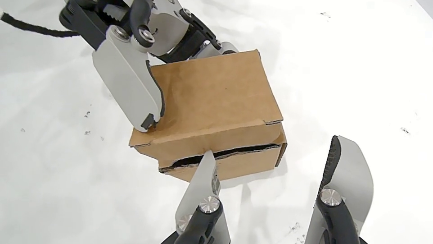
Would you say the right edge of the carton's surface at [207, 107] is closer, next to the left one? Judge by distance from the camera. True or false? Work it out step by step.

Normal (right, down, forward): x=-0.26, y=-0.53, z=-0.81
Result: true

